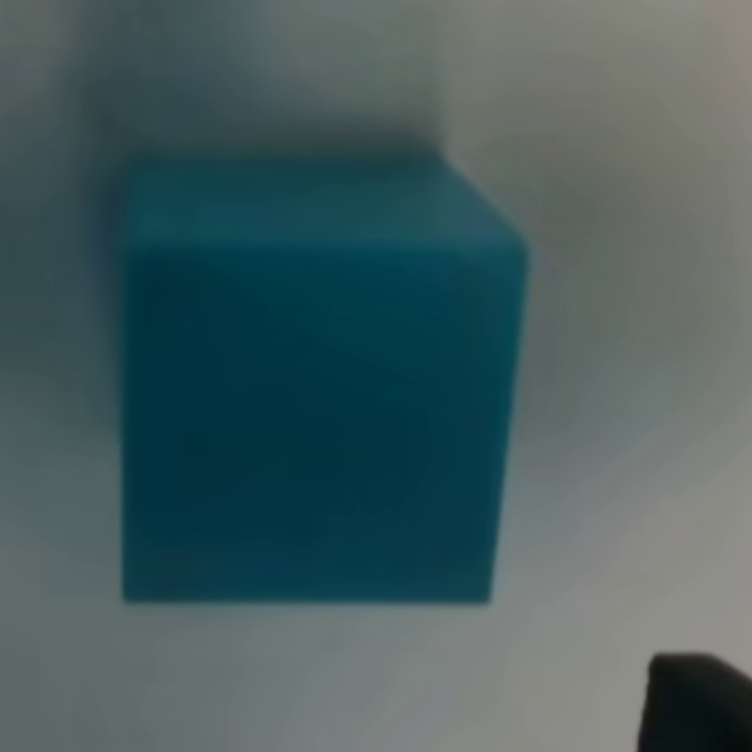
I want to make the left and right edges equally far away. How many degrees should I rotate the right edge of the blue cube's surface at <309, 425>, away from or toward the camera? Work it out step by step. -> Normal (right, down, forward): (0.18, 0.30, -0.94)
Result: turn it toward the camera by 8 degrees
